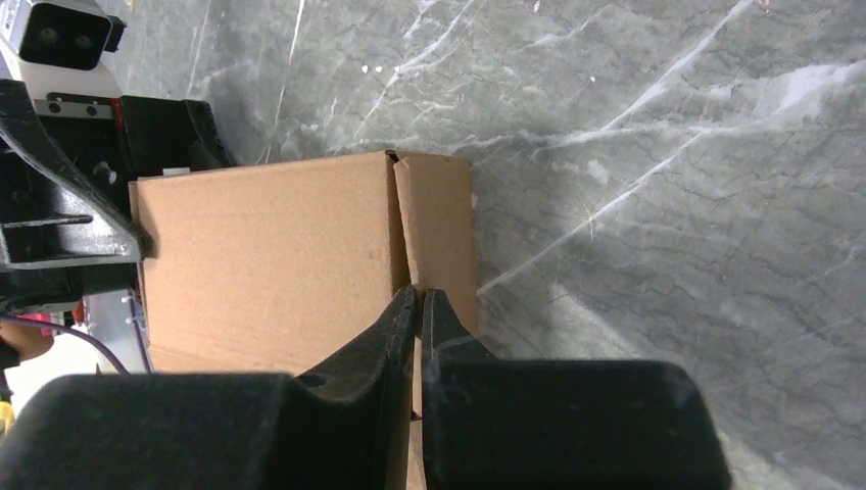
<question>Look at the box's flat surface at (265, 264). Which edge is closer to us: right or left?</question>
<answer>right</answer>
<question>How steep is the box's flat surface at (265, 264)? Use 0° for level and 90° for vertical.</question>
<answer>11°</answer>
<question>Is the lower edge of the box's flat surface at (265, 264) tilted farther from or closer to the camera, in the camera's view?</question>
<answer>farther</answer>
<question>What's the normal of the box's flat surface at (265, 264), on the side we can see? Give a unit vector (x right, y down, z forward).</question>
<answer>[-0.54, 0.11, -0.83]</answer>
